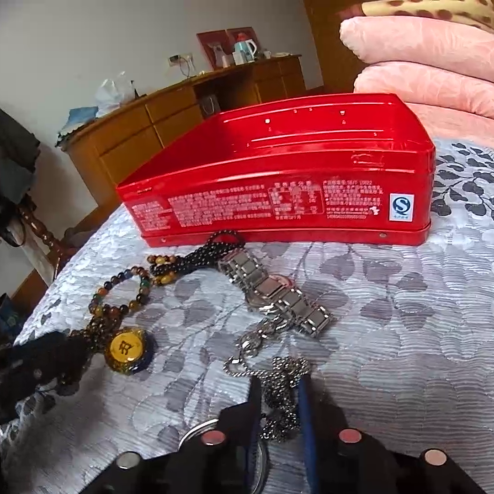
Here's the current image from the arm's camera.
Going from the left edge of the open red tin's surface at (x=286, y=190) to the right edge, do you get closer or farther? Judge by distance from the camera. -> closer
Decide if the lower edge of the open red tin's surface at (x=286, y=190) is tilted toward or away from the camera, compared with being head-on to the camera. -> away
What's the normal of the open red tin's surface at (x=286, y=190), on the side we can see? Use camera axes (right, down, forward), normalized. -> x=-0.32, y=0.64, z=-0.70
